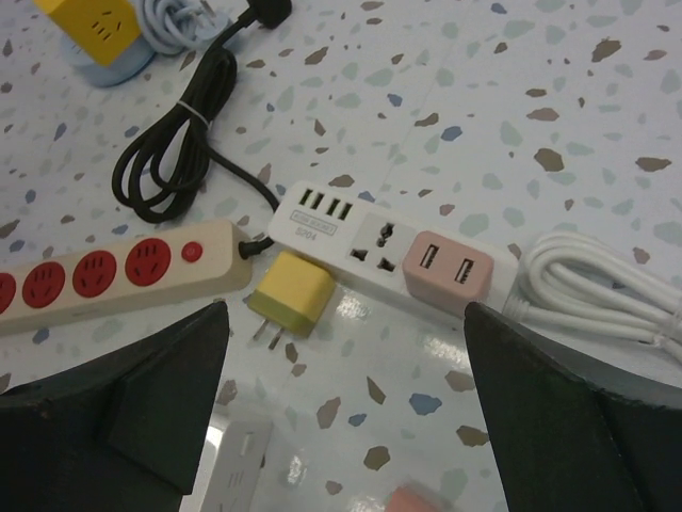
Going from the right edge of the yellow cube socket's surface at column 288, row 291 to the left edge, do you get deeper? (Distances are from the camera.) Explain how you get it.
Normal (right, down, forward): (-0.23, -0.39, -0.89)
Result: yep

